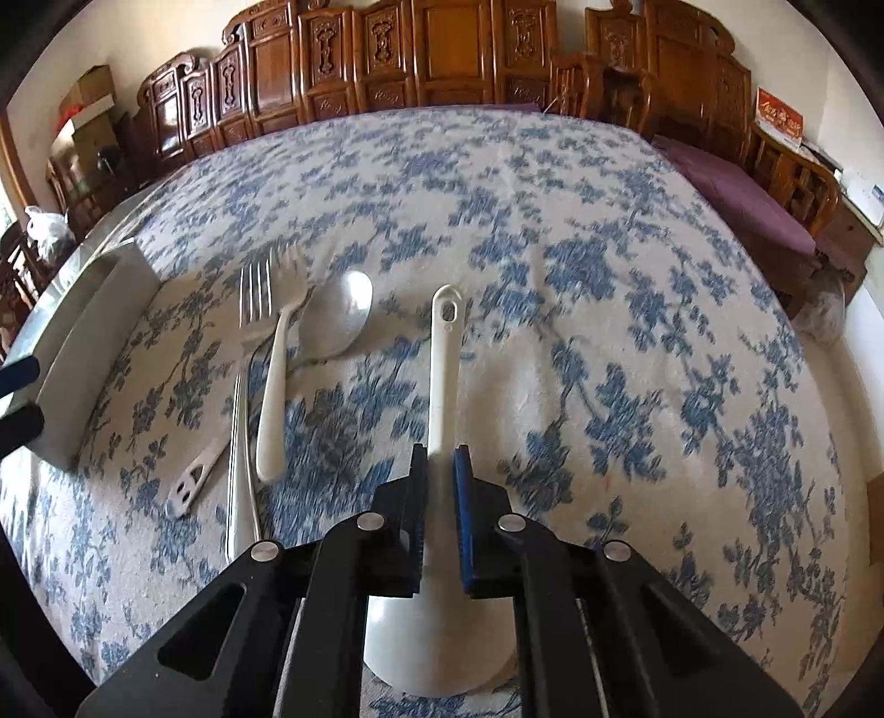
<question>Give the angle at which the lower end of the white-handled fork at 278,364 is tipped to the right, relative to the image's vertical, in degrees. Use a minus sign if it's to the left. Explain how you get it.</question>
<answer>Ends: lower 268,483; upper 301,247
Result: -8</answer>
